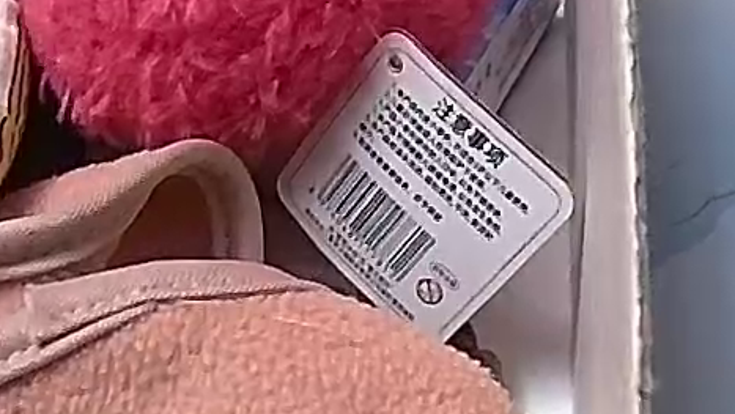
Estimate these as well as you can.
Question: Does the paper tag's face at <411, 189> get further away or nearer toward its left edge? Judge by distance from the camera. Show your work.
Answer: Normal (right, down, forward): (-0.50, -0.04, -0.87)
Result: further away

